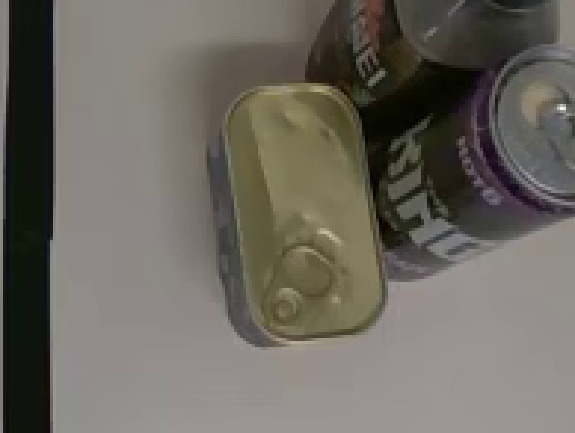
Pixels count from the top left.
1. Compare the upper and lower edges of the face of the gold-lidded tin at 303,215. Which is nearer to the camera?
Lower
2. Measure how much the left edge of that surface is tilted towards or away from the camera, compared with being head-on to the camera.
13 degrees towards
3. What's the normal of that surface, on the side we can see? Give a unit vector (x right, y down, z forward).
[0.20, -0.16, -0.97]
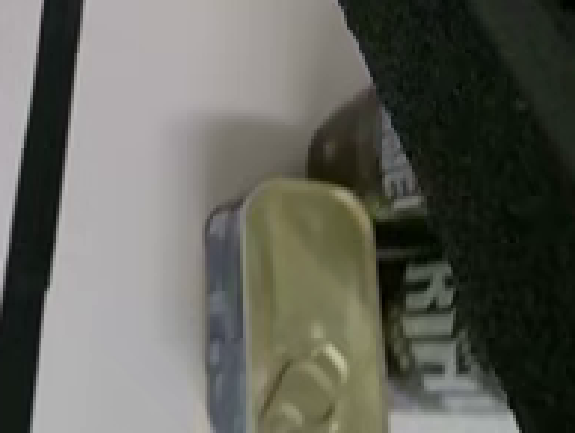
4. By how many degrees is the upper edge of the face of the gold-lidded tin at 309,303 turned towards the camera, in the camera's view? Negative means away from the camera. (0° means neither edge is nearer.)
-3
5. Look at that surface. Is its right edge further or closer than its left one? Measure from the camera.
Further
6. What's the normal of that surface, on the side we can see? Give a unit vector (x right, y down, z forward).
[0.39, -0.11, -0.92]
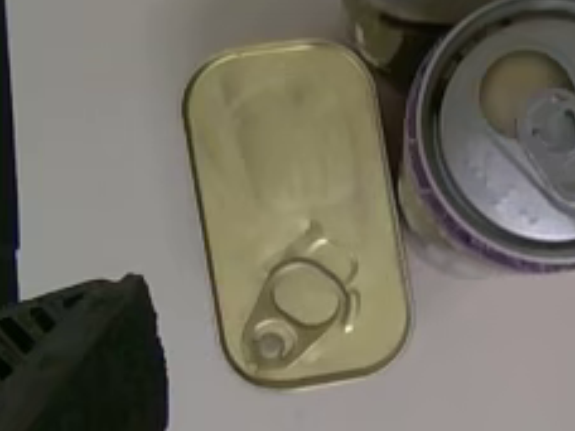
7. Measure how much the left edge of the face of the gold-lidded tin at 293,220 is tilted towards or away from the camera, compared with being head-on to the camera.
8 degrees away
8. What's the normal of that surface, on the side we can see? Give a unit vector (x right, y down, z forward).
[-0.14, -0.03, -0.99]
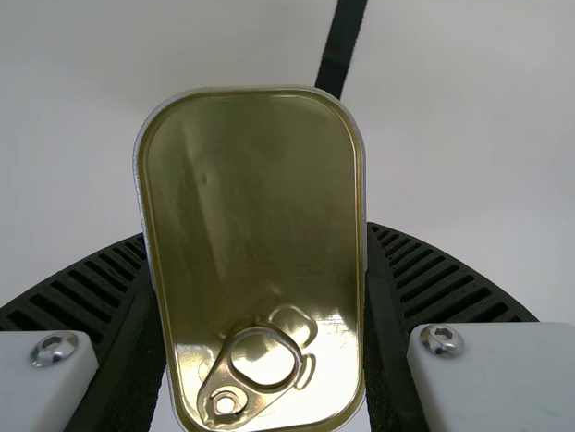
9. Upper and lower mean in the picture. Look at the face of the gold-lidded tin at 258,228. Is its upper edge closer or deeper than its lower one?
Closer
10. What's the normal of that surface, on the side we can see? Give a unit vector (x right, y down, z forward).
[0.09, 0.13, -0.99]
